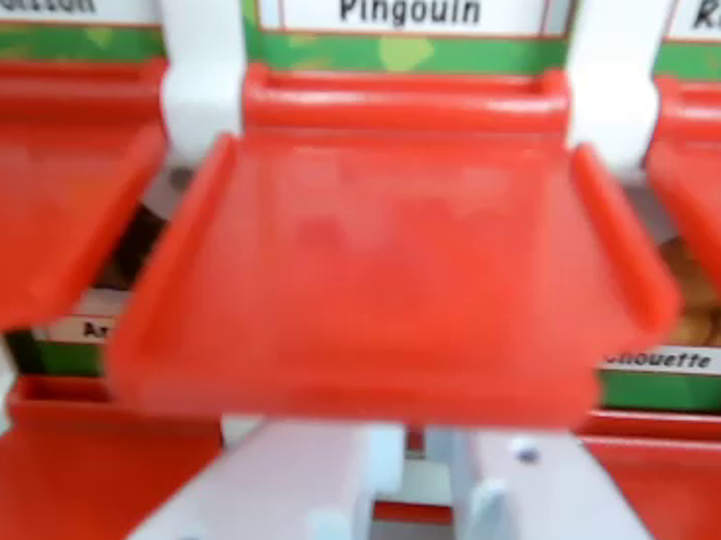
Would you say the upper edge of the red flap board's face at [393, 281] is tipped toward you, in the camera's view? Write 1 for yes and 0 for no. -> 0
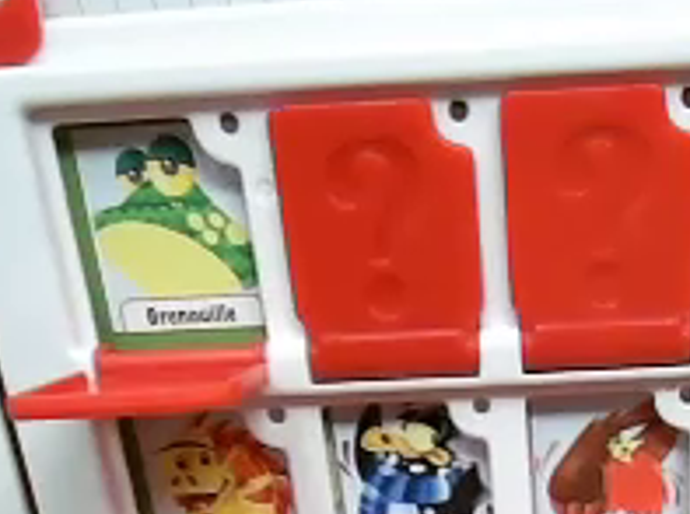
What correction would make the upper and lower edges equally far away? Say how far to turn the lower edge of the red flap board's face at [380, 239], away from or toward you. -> Turn it toward me by 3°.
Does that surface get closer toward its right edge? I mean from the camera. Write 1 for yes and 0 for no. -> 1
